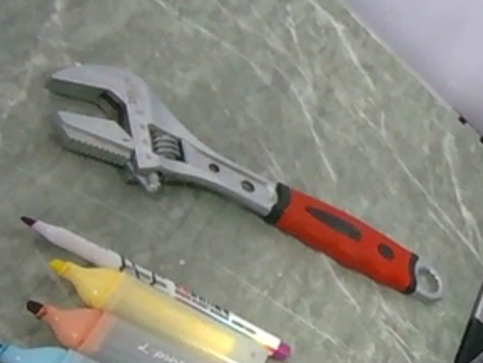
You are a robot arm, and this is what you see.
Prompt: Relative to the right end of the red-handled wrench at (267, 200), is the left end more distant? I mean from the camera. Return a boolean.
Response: false

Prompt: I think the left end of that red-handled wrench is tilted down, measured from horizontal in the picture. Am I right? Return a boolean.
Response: false

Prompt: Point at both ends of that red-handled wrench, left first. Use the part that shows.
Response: (43, 87) and (444, 290)

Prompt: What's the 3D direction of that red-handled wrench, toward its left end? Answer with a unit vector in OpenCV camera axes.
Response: x=-0.84, y=-0.48, z=-0.24

